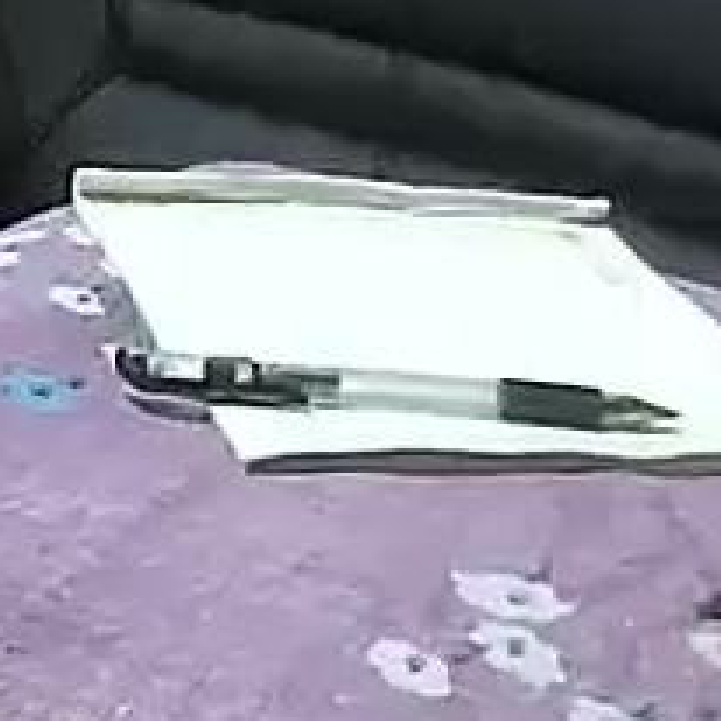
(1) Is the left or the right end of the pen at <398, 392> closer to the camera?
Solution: left
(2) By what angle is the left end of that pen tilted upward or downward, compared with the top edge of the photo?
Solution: up by 4 deg
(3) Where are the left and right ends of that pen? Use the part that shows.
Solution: <117, 377> and <677, 416>
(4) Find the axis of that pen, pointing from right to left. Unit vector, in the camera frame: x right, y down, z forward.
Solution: (-0.97, -0.03, -0.23)
